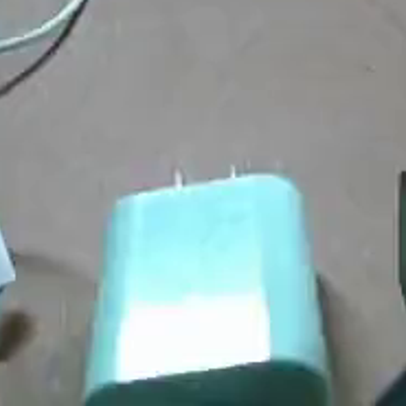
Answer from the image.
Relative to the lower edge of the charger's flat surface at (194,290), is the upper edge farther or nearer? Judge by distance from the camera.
farther
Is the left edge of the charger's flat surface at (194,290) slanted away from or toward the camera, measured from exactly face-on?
away from the camera
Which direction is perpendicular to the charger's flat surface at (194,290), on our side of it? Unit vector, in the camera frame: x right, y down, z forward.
[-0.19, -0.66, -0.73]
